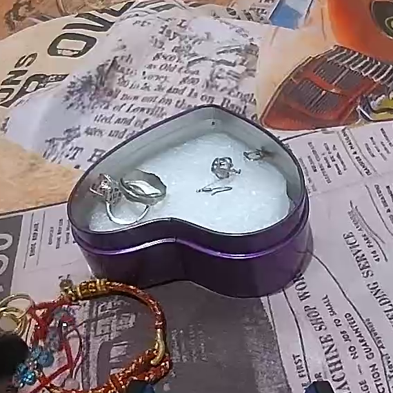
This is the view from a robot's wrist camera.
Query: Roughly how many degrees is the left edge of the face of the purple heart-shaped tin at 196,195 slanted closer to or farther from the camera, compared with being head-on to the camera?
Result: 4 degrees farther
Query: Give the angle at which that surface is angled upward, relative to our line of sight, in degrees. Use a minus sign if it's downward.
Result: 50
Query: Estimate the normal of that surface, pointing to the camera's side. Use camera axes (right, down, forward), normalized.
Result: (-0.04, -0.76, -0.65)
